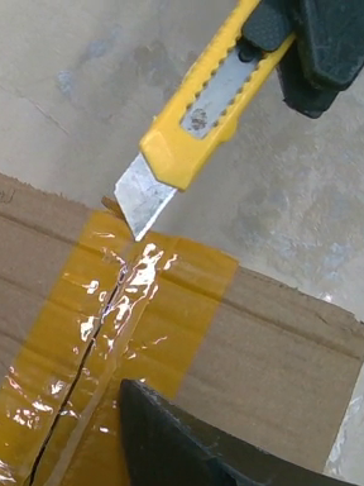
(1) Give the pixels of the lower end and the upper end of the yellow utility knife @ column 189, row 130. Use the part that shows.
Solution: column 121, row 228 and column 274, row 9
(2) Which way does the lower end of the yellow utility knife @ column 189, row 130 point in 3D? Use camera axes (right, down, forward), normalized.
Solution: [-0.53, 0.80, -0.29]
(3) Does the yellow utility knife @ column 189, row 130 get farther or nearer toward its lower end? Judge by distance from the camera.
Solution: nearer
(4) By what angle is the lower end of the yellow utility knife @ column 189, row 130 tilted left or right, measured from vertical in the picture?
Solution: 35 deg left
